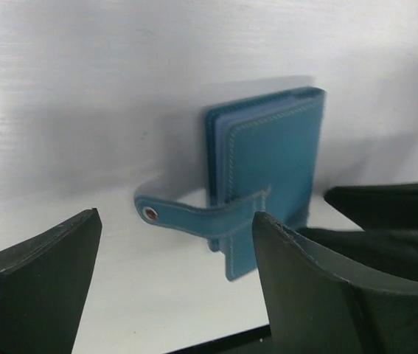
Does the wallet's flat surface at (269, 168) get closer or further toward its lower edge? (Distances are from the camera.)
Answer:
further
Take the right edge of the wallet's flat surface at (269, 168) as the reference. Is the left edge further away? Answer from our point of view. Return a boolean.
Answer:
false
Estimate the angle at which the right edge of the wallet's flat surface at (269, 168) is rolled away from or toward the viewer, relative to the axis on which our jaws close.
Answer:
33 degrees away
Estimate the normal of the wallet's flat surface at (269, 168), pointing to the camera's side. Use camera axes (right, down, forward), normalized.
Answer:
[0.58, 0.35, -0.73]
